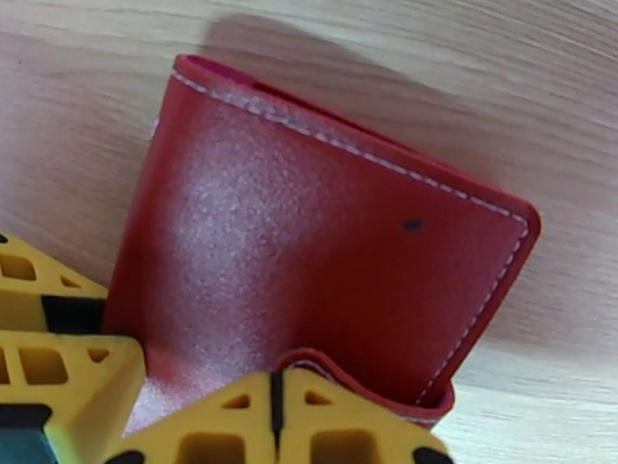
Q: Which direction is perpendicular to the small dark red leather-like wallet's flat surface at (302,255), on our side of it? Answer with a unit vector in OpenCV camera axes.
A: [-0.19, 0.33, -0.92]
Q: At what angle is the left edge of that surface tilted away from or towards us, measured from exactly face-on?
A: 13 deg away
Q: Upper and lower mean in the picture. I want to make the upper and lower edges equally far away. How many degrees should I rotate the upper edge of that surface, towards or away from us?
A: turn it 22 deg away from us
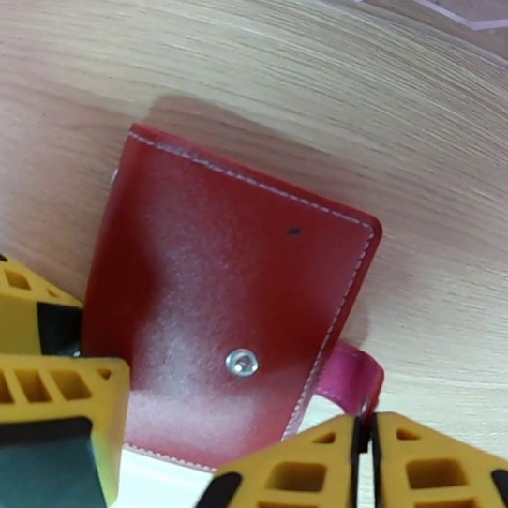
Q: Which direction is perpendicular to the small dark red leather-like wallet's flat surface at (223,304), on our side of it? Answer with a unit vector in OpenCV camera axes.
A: [-0.02, 0.26, -0.96]
